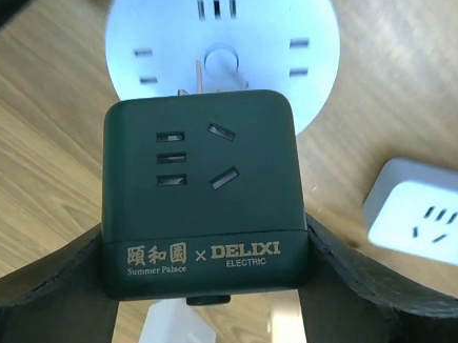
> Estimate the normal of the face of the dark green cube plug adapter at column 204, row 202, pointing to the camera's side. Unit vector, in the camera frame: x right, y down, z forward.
(-0.02, -0.26, -0.97)
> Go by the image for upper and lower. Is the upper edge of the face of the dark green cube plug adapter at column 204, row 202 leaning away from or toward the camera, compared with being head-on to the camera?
away
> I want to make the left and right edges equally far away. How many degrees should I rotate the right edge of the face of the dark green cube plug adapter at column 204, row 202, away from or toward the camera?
turn it away from the camera by 4 degrees
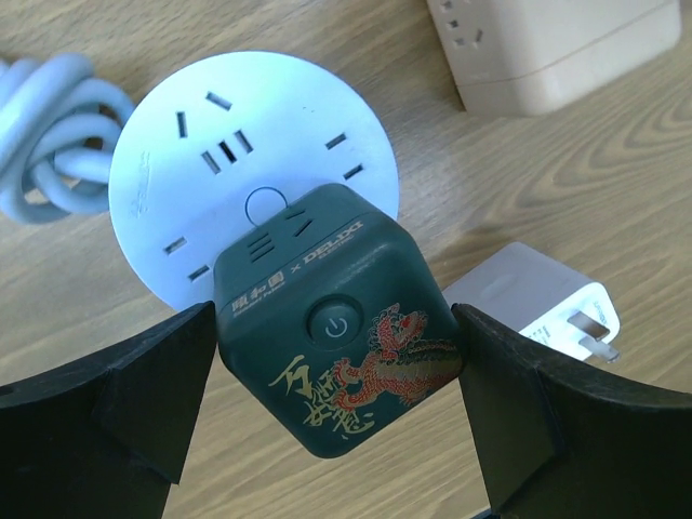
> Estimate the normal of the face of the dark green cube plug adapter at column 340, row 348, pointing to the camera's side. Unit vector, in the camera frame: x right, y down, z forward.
(0.21, 0.31, -0.93)
